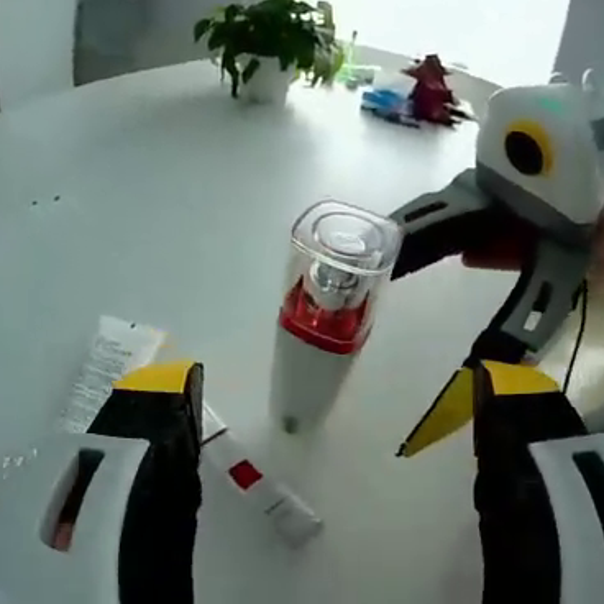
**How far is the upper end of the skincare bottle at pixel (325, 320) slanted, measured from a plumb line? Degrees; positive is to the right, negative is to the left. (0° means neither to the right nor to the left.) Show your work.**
Ends: upper (359, 206); lower (289, 432)
Axis, lower to upper (right, down, forward): (0.19, -0.76, -0.63)
Up: (0.13, -0.68, -0.72)
Result: 2

